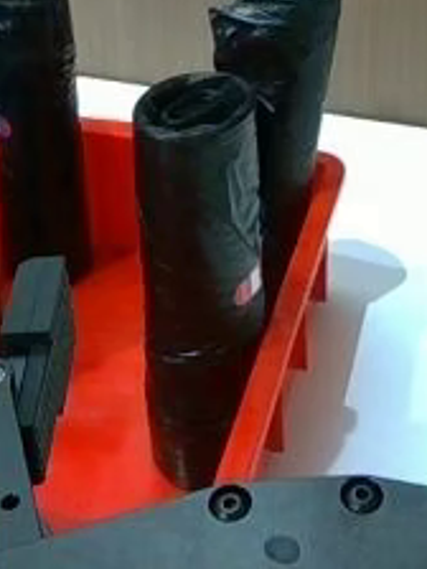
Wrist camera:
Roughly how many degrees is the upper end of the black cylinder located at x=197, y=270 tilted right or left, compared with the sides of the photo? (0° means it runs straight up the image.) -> 1° right.
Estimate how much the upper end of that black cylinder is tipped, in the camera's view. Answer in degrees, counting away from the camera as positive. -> -40
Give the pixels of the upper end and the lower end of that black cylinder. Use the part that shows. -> x=199, y=74 and x=194, y=488
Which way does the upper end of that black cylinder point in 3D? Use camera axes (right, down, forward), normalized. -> [0.01, -0.77, -0.64]
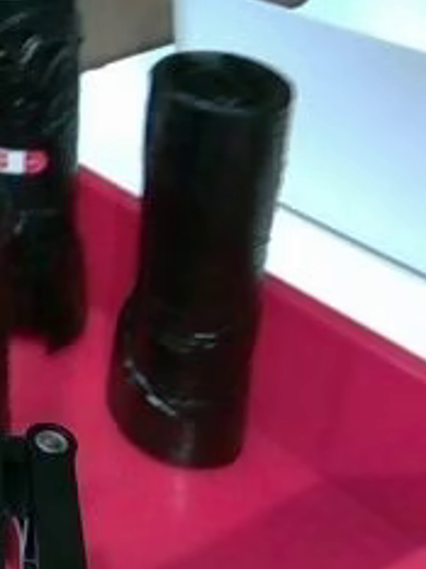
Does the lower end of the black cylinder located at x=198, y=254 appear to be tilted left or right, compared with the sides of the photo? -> Left.
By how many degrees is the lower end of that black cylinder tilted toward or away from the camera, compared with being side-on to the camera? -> 37° away.
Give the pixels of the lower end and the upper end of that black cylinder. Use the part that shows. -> x=168, y=461 and x=226, y=54
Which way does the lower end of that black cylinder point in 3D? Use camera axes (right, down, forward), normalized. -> [-0.15, 0.78, 0.61]
